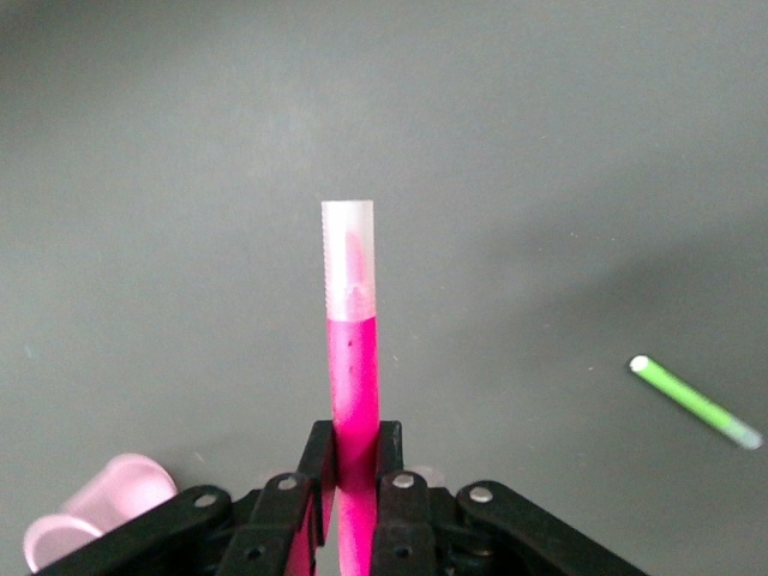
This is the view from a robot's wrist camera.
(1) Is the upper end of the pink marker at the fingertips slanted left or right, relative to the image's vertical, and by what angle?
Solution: 3 deg left
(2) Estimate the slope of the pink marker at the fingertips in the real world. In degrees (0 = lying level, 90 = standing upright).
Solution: 6 deg
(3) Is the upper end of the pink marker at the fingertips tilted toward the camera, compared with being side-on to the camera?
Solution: Yes
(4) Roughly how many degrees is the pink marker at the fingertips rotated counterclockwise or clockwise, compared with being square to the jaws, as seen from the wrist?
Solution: 1 deg counterclockwise
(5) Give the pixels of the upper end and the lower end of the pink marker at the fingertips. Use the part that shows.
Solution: (345, 201) and (362, 575)
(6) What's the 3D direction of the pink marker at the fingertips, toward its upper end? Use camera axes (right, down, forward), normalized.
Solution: x=-0.03, y=-0.99, z=-0.14
